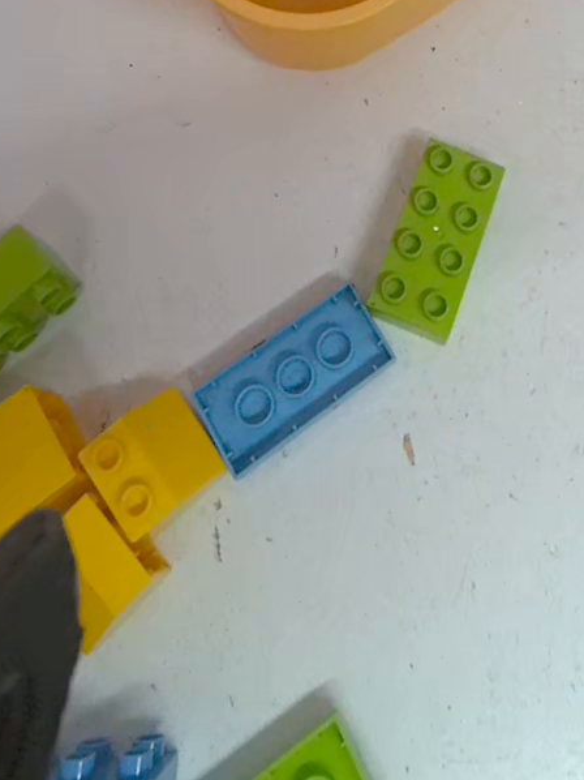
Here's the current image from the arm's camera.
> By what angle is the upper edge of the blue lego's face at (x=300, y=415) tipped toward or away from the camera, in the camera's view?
away from the camera by 1 degree
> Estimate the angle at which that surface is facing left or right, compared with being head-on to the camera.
left by 1 degree
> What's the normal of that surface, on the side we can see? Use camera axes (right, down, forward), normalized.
(-0.03, -0.04, -1.00)
